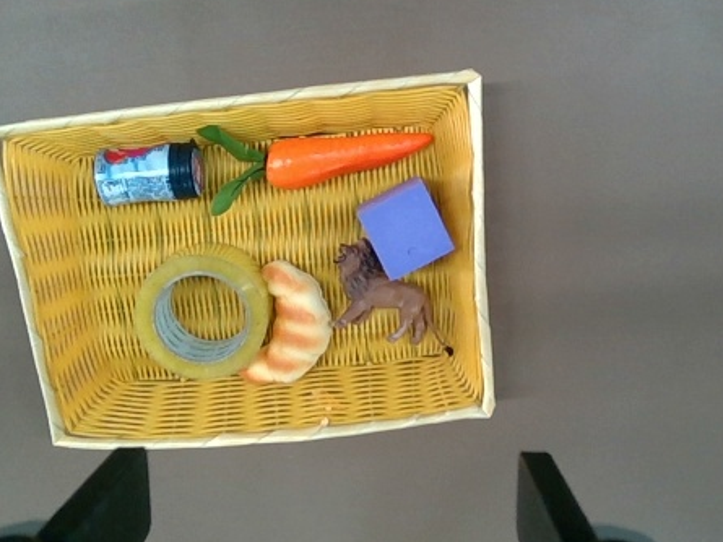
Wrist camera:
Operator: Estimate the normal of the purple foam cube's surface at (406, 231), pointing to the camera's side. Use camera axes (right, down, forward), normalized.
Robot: (-0.18, 0.18, -0.97)
